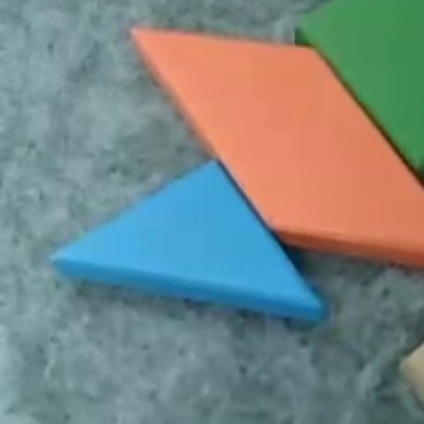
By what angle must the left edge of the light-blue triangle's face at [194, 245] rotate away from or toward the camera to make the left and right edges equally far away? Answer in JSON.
{"turn": "none", "degrees": 0}
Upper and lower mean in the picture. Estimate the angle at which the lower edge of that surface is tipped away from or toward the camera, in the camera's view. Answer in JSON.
{"direction": "toward", "degrees": 23}
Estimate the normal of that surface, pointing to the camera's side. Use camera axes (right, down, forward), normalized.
(0.01, -0.42, -0.91)
